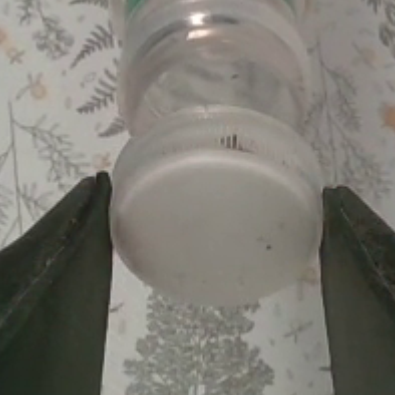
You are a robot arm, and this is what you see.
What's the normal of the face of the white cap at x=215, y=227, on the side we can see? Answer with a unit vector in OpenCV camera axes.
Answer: x=-0.05, y=0.56, z=-0.83
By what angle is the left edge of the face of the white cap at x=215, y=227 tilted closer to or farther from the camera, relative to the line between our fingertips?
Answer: 1 degree farther from the camera
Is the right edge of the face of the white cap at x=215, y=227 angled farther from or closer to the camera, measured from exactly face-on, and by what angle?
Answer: 2 degrees closer to the camera
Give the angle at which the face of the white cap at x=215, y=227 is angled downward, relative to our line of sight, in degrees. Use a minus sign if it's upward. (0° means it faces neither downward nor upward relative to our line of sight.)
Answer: 36
